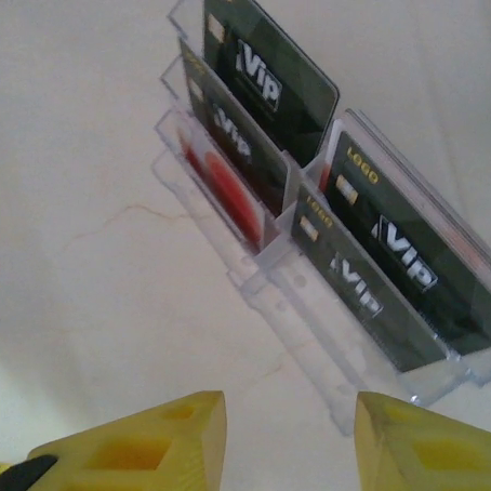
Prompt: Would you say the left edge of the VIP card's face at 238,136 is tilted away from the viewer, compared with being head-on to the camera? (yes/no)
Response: Yes.

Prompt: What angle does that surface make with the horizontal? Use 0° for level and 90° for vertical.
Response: 56°.

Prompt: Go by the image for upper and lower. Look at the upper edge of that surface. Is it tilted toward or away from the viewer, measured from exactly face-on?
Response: Toward the viewer.

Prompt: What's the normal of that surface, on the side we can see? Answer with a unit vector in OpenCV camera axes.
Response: [-0.82, 0.50, -0.28]

